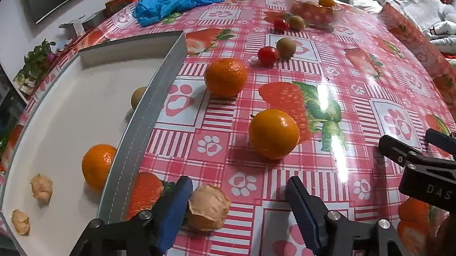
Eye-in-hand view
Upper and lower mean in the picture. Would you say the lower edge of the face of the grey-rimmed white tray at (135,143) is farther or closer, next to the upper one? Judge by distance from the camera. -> Farther
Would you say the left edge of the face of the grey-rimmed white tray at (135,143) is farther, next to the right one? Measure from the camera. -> No
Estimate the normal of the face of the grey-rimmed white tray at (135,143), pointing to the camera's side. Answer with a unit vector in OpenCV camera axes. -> (0.99, 0.10, -0.05)
